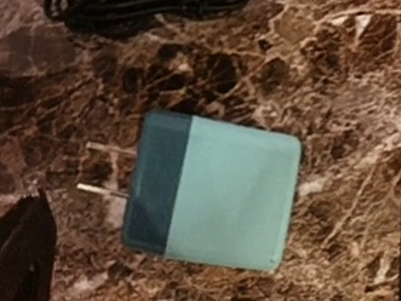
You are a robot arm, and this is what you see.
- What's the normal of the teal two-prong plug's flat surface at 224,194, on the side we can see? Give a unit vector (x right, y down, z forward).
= x=0.09, y=0.02, z=-1.00
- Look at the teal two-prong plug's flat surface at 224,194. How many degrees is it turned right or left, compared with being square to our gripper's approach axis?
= right by 7 degrees
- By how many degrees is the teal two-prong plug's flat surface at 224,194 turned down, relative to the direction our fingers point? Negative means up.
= -45
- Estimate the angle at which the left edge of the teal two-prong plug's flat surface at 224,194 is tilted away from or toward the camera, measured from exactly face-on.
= toward by 8 degrees
